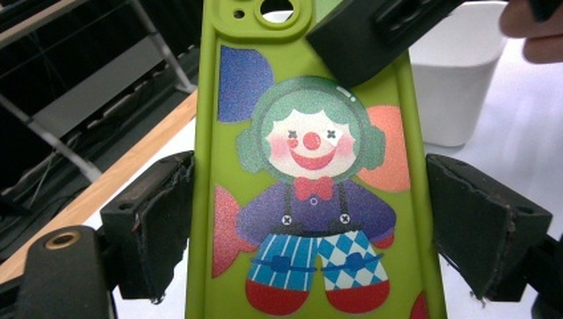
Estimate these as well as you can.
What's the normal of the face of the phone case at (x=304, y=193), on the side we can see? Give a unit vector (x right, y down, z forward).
(0.01, -0.22, -0.97)
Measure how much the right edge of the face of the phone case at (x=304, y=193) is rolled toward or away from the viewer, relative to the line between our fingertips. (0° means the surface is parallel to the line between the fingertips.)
0 deg
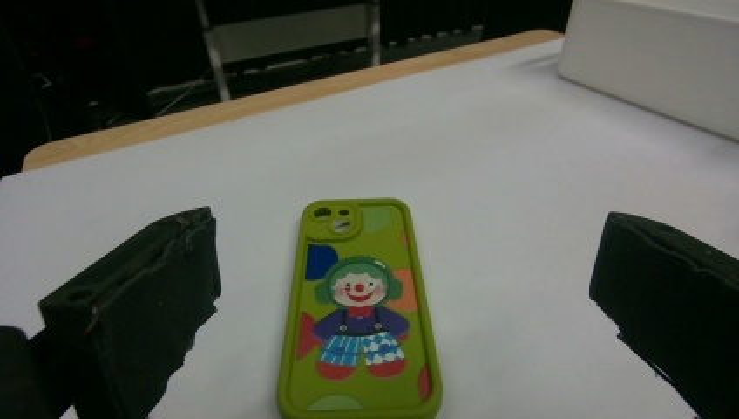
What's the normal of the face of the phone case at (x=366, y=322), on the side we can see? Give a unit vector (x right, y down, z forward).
(-0.01, -0.76, -0.65)
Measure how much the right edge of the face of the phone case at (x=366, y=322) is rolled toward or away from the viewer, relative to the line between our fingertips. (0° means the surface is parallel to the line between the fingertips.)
toward the viewer by 1 deg
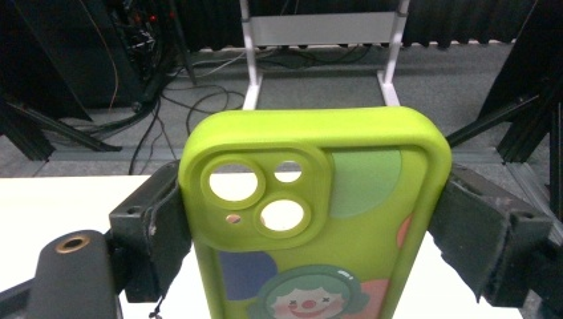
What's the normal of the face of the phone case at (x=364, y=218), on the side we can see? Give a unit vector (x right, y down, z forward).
(0.07, 0.46, -0.89)
